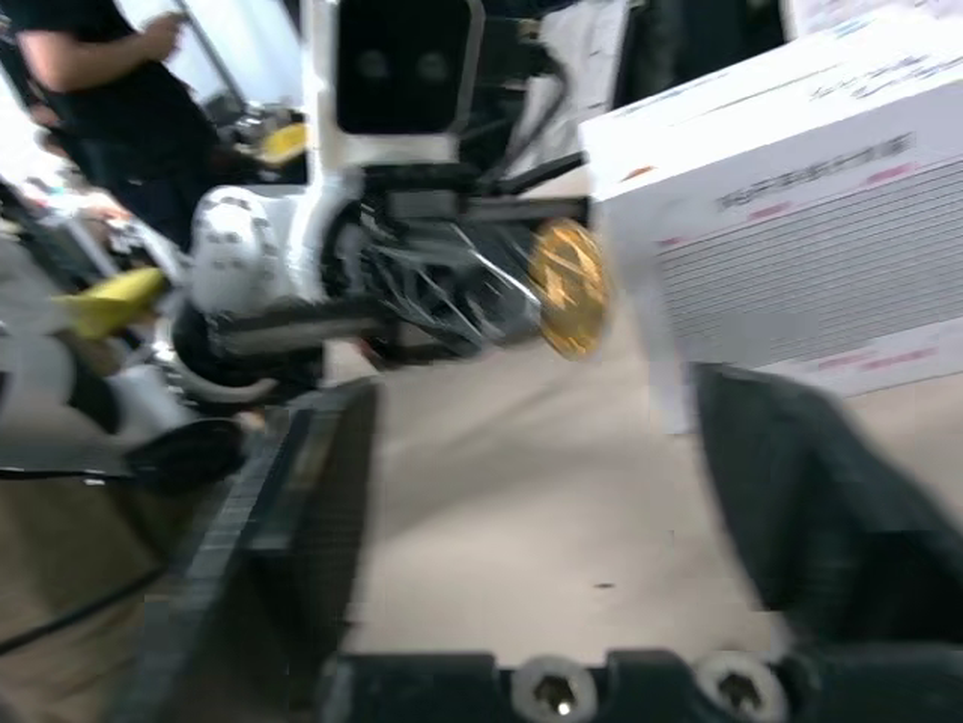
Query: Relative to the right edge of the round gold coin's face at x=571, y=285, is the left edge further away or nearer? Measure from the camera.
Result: further away
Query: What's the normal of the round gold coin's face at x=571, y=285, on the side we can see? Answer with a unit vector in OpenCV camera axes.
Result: [-0.63, 0.00, -0.78]
